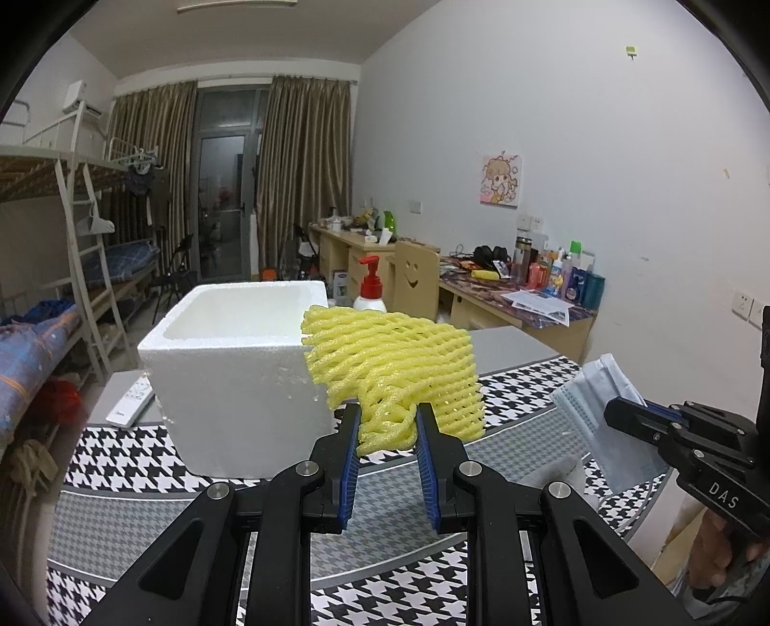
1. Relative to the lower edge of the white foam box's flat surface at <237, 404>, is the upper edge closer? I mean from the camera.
yep
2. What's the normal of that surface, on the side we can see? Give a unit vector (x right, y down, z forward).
[0.24, 0.37, -0.90]
